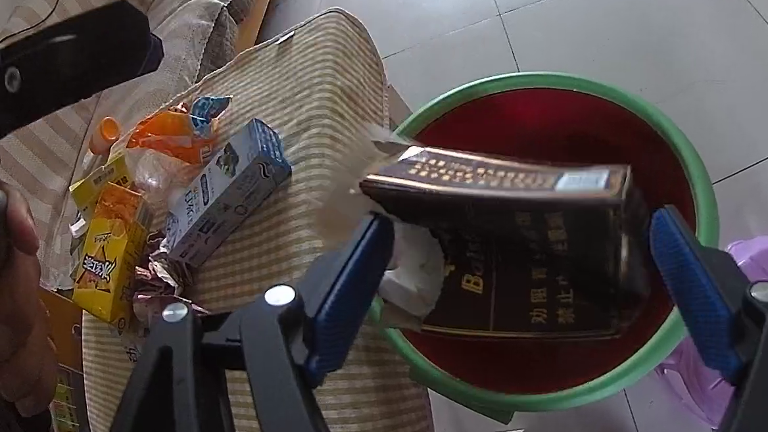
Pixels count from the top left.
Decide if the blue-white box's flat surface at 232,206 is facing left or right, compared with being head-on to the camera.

Right

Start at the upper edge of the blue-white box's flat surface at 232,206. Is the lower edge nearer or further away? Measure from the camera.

Further away

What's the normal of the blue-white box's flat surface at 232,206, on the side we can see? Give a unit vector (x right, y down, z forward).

(0.42, 0.69, -0.59)

